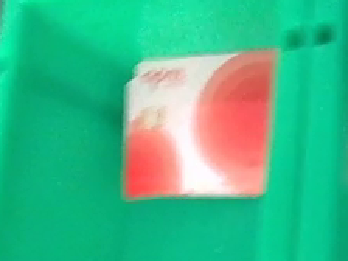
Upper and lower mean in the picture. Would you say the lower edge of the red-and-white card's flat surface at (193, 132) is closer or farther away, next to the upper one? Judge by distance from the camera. Closer.
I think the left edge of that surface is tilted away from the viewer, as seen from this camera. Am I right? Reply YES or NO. YES
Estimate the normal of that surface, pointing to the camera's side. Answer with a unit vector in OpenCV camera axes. [-0.50, -0.23, -0.83]
